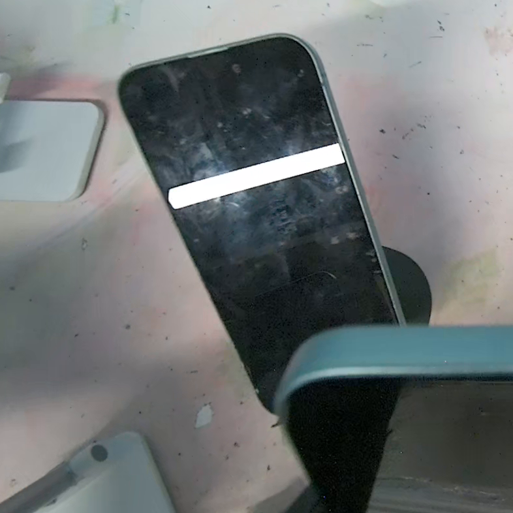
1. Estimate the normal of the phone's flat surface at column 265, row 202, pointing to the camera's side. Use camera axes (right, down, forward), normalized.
x=-0.33, y=0.35, z=-0.87
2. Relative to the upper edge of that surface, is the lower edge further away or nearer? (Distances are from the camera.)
Further away
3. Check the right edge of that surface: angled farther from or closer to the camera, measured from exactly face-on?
Closer to the camera
